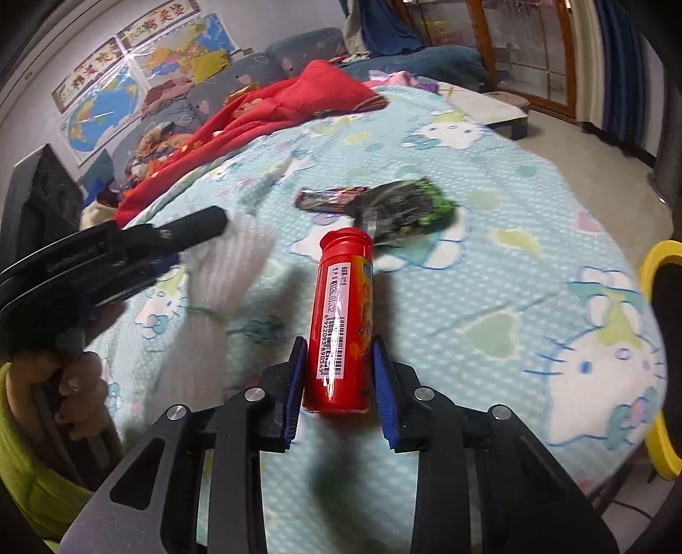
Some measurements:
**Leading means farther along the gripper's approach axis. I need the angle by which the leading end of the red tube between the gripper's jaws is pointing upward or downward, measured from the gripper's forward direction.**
Upward by 43 deg

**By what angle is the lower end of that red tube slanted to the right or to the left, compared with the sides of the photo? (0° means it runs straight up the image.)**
To the left by 4 deg

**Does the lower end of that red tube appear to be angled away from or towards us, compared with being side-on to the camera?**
Towards us

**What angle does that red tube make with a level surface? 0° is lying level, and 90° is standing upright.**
4 deg

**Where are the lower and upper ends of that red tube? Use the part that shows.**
<334, 414> and <348, 227>

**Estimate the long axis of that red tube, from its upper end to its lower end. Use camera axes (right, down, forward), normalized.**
[-0.07, 0.84, -0.54]

